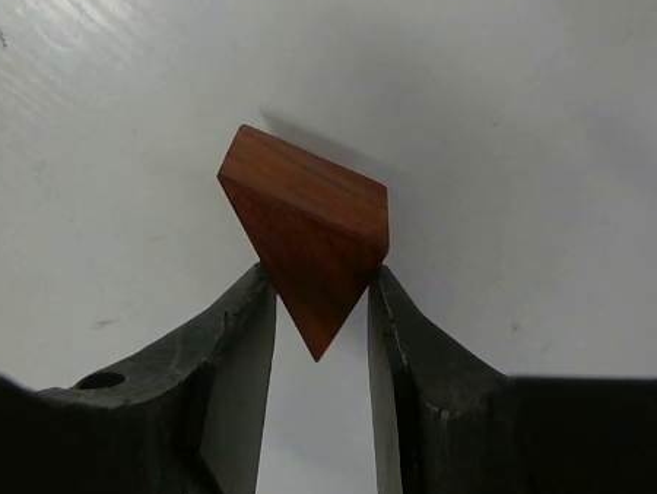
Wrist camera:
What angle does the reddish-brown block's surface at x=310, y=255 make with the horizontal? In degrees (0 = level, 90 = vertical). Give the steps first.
Normal (right, down, forward): x=-0.13, y=0.64, z=-0.76
Up: x=0.08, y=0.50, z=-0.87
Result: 16°
